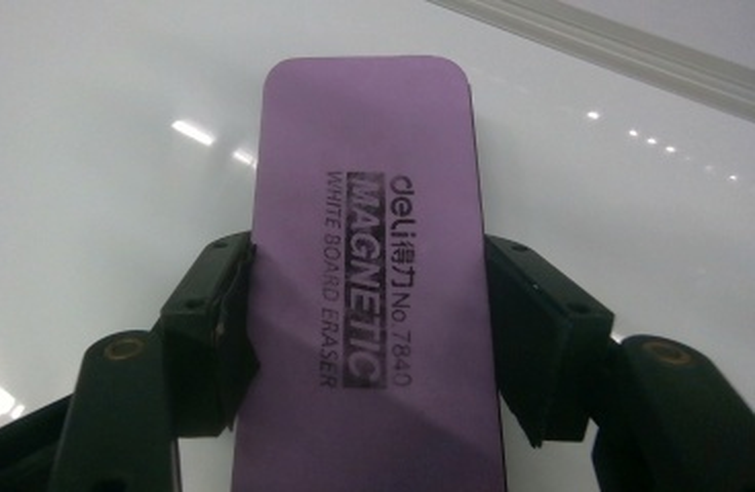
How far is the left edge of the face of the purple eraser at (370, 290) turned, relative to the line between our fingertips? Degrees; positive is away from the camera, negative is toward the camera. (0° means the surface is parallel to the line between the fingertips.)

5

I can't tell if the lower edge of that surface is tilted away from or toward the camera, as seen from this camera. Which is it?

toward the camera

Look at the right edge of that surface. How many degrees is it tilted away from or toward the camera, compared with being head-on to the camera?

away from the camera by 2 degrees

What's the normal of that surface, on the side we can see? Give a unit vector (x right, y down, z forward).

x=0.05, y=-0.29, z=-0.96

